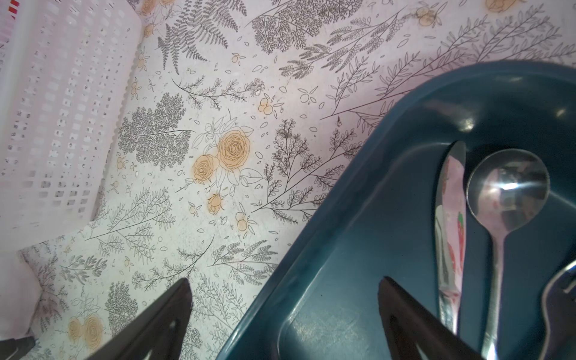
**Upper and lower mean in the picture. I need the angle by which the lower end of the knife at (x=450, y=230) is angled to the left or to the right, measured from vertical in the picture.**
1° left

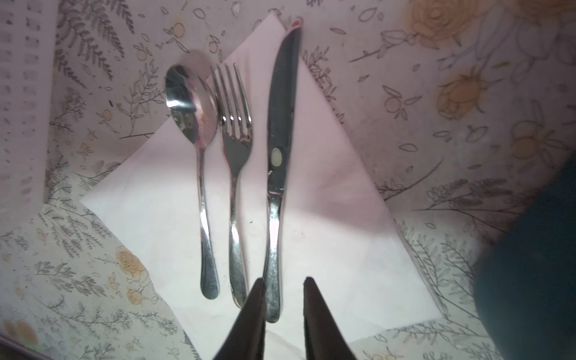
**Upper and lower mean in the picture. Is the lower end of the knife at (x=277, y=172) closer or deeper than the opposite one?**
Deeper

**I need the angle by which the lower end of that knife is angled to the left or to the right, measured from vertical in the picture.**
4° left

